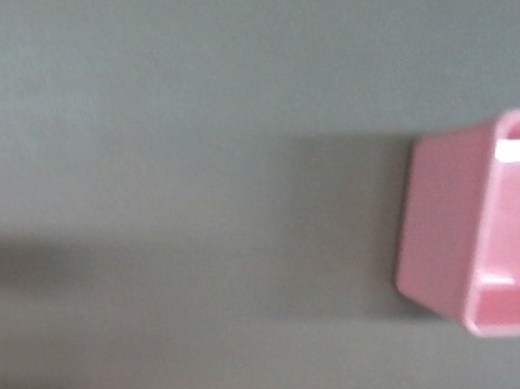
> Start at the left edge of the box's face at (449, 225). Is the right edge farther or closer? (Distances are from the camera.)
closer
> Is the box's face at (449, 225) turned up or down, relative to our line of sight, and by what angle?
up by 4°
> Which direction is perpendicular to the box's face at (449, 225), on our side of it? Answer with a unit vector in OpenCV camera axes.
(-0.95, -0.03, -0.30)
